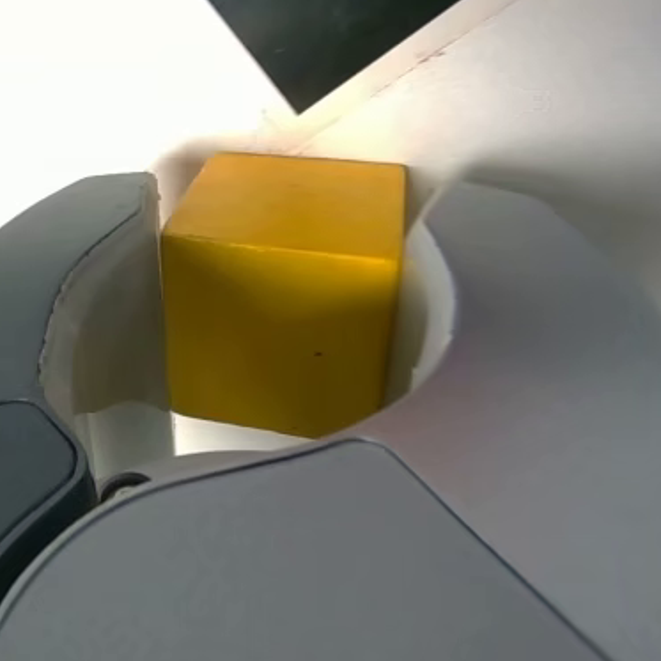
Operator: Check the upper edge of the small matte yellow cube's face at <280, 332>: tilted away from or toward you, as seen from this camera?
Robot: toward
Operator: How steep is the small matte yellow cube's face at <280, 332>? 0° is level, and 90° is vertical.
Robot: 5 degrees
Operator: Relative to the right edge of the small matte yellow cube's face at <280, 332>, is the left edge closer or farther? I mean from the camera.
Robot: farther
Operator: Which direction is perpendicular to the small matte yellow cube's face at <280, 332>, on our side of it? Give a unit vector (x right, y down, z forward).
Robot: x=-0.15, y=0.50, z=-0.85
